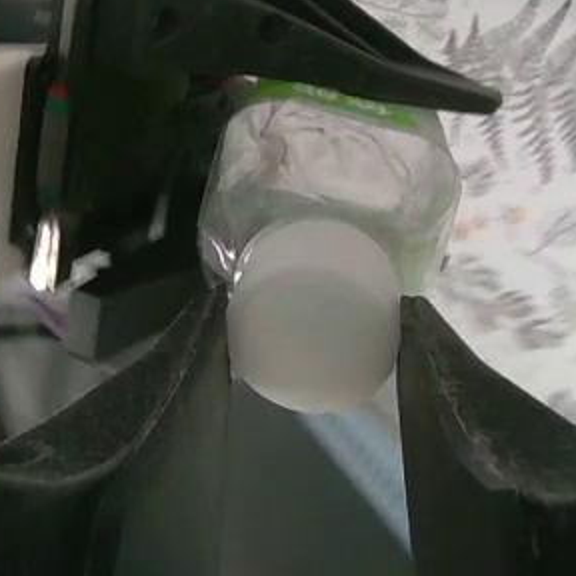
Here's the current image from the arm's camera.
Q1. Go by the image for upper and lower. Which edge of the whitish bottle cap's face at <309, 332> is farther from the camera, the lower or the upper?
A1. the lower edge

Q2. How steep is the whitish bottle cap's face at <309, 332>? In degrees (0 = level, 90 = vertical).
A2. 55 degrees

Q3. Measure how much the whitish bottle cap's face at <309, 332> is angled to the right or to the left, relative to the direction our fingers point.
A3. 1 degree to the right

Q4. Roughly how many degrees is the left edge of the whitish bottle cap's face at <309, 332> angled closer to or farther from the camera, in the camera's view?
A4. 1 degree farther from the camera

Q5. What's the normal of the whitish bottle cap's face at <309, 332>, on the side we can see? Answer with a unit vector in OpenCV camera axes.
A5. (-0.04, 0.38, -0.92)

